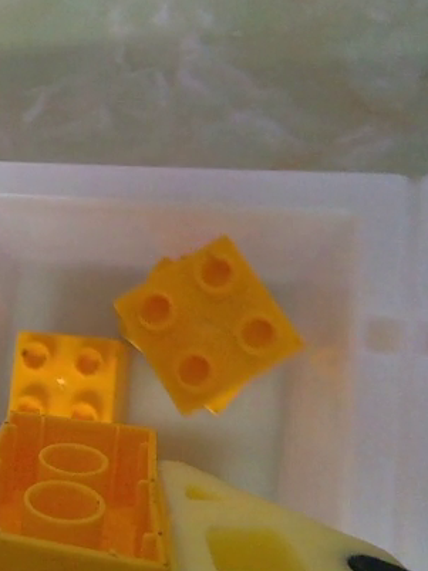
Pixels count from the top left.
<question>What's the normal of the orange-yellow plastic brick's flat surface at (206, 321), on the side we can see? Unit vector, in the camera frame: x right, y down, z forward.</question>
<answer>[0.01, -0.13, -0.99]</answer>
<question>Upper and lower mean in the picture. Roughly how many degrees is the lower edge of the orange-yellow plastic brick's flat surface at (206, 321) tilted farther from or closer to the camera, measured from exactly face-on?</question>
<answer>closer by 4 degrees</answer>
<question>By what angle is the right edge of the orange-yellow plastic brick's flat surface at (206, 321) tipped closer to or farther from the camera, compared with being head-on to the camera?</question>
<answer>0 degrees</answer>
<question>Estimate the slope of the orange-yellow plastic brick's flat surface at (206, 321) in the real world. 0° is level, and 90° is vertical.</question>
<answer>4 degrees</answer>
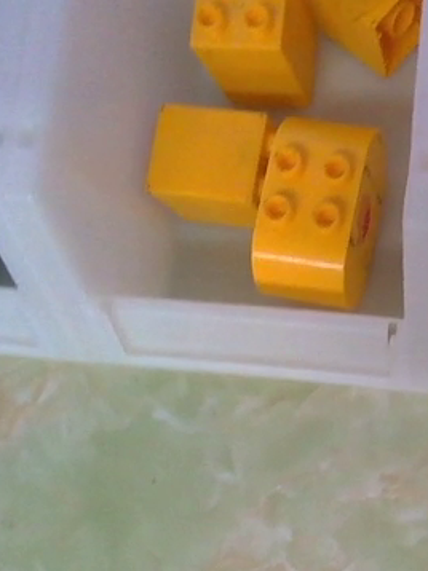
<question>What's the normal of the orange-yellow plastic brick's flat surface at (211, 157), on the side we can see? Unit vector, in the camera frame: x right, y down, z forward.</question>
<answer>[-0.39, -0.25, -0.88]</answer>
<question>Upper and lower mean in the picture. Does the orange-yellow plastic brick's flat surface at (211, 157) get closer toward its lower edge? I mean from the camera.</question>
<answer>yes</answer>
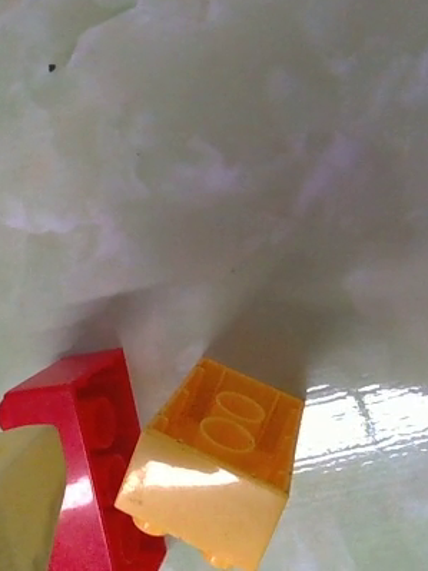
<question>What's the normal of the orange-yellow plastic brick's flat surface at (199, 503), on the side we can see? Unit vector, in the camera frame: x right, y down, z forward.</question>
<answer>[-0.22, 0.17, -0.96]</answer>
